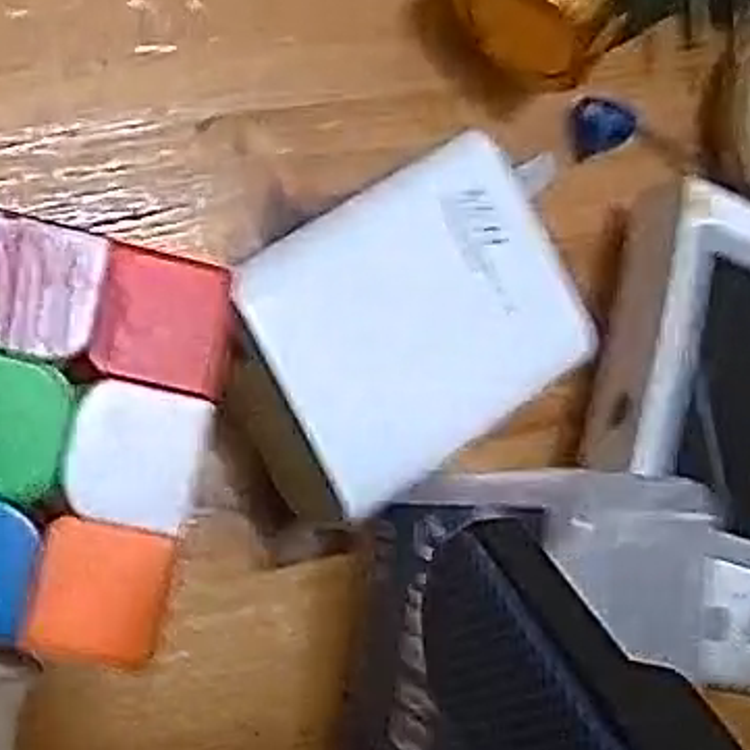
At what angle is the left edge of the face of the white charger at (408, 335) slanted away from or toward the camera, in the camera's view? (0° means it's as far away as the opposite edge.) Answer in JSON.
{"direction": "toward", "degrees": 27}
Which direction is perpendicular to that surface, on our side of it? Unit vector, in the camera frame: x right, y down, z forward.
(0.42, -0.05, -0.91)
